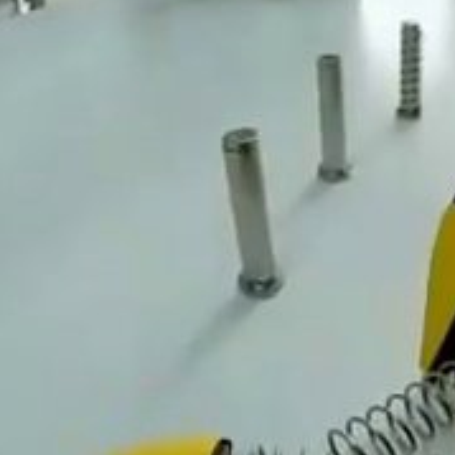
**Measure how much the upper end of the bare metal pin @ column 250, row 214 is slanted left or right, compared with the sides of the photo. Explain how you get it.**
Ends: upper column 238, row 129; lower column 263, row 298
Result: left by 9 deg

